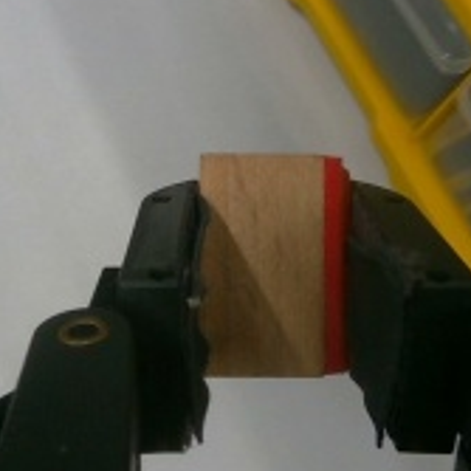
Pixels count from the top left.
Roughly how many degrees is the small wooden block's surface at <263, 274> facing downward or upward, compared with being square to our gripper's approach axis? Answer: 18° up.
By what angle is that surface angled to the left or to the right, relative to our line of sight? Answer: 2° left.
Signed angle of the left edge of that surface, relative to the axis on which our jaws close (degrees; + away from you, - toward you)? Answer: 7
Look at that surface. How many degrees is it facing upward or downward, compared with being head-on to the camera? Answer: 7° down.
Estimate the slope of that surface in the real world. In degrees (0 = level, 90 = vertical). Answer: 20°.
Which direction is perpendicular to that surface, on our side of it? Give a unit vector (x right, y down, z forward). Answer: [-0.08, 0.06, -1.00]
